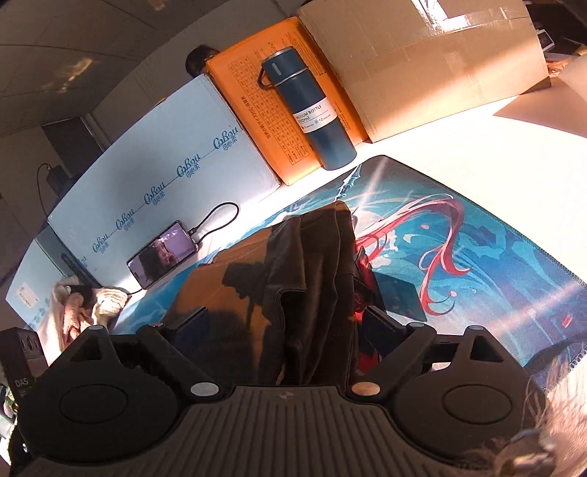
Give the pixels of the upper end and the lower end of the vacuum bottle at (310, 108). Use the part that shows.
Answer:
(272, 54) and (345, 165)
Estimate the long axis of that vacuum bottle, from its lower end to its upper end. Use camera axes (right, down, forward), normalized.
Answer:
(-0.53, -0.73, -0.43)
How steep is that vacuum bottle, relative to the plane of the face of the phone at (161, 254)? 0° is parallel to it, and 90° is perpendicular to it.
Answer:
17°.
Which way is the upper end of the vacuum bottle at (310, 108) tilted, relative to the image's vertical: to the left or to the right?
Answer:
Left.
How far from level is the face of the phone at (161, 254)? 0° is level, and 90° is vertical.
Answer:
72°.
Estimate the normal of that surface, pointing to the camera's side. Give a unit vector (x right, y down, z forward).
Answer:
(0.06, 0.13, -0.99)
